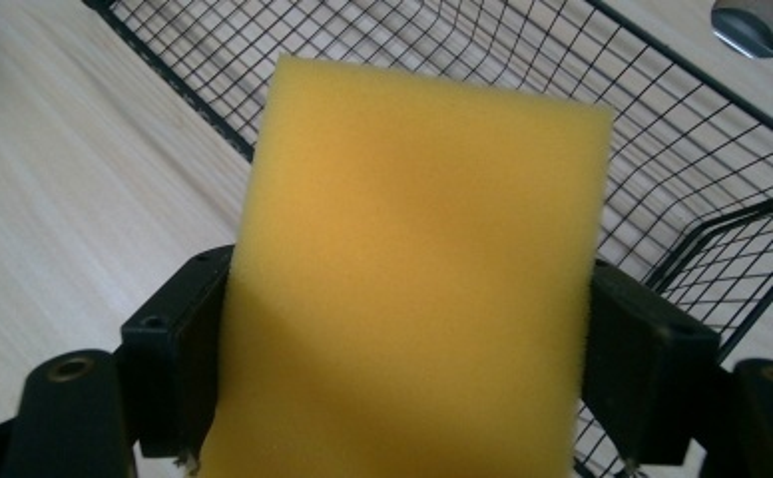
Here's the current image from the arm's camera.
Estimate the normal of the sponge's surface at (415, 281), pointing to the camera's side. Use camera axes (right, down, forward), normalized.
[0.05, -0.06, -1.00]

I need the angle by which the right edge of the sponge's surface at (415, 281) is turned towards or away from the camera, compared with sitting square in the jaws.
2° towards.

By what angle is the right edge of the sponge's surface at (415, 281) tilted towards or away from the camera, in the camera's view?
7° away.

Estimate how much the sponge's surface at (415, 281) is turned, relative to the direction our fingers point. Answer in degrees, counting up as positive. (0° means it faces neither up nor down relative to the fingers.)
21

